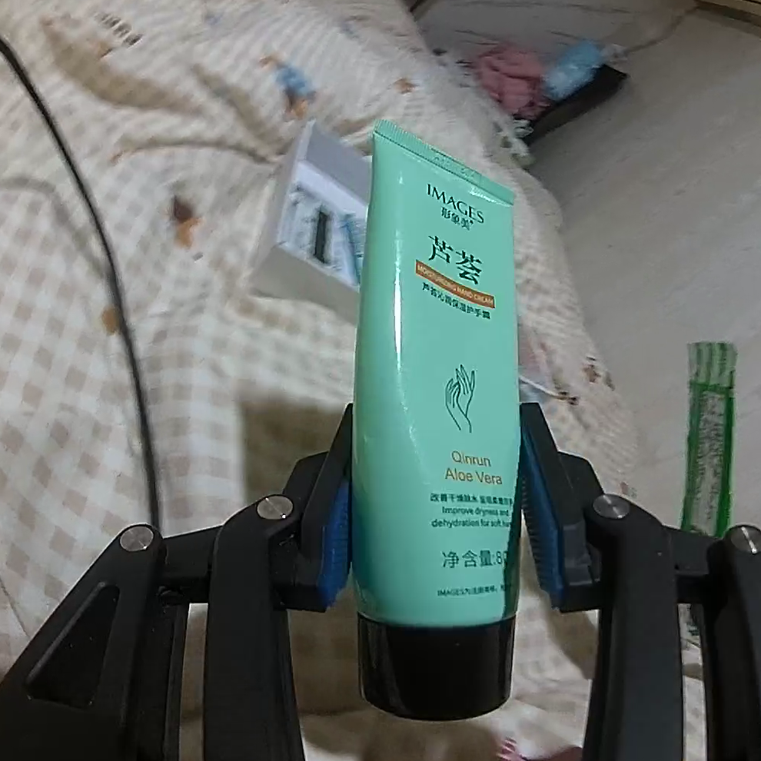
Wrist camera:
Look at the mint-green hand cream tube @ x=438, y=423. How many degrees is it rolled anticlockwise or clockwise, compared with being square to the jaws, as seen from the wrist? Clockwise by 1°.
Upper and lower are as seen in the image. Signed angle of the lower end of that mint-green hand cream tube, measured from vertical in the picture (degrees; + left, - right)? 1
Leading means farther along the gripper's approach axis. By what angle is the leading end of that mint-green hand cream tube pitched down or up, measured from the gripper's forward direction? Up by 49°.
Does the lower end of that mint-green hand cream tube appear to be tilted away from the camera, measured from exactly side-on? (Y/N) N
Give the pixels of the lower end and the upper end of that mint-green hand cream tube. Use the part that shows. x=436, y=719 and x=441, y=121
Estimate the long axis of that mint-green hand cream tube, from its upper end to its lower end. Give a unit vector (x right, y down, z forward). [-0.05, 0.96, -0.27]
